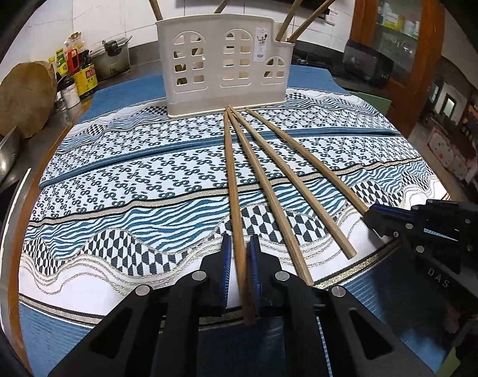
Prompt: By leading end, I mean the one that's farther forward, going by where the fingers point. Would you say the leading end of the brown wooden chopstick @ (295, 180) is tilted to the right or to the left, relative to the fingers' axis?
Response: to the left

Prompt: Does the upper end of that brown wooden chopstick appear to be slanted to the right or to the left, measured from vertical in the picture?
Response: to the left

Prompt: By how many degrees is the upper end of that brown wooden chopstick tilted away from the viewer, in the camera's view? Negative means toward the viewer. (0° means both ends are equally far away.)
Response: 31

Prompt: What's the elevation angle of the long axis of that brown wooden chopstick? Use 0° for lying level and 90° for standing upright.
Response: 1 degree

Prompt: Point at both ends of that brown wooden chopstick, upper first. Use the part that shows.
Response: (231, 109) and (352, 257)

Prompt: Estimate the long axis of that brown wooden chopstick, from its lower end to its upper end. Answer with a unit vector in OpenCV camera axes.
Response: (-0.45, -0.72, 0.53)

